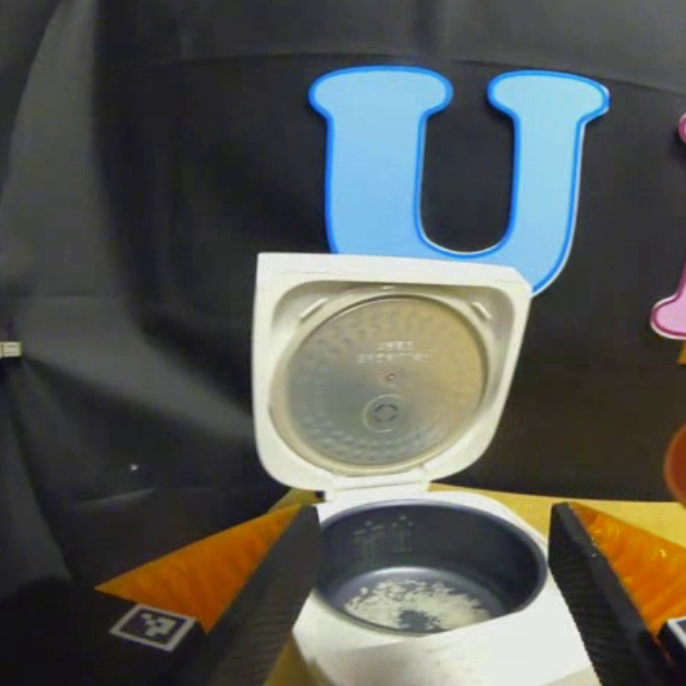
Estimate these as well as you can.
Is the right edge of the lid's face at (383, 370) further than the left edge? Yes.
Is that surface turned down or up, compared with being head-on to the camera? Down.
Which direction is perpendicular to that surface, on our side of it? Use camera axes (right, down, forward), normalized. x=0.24, y=0.45, z=-0.86
